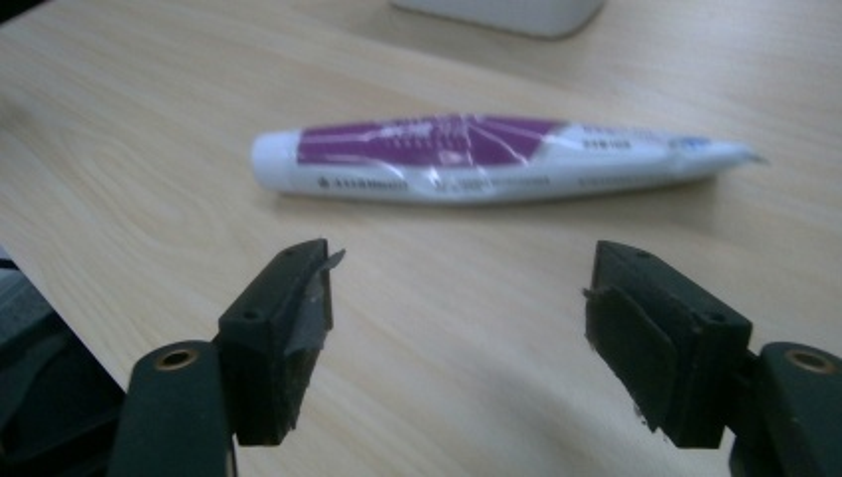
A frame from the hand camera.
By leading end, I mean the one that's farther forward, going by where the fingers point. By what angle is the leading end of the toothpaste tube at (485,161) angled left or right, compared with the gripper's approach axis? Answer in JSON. {"direction": "left", "degrees": 75}
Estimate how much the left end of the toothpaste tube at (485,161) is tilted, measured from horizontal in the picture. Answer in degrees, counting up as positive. -1
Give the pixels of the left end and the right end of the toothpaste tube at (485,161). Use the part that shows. (254,164) and (757,159)
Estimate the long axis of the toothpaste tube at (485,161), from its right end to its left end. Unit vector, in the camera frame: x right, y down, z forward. x=-0.97, y=-0.03, z=0.25
